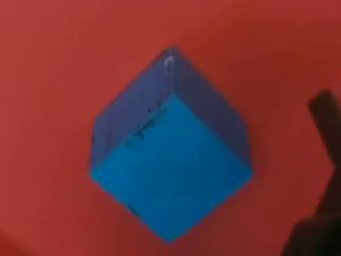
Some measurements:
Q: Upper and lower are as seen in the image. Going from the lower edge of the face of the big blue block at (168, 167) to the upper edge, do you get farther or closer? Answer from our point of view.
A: Closer.
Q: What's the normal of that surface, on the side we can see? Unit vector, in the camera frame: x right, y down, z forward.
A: [0.04, 0.54, -0.84]
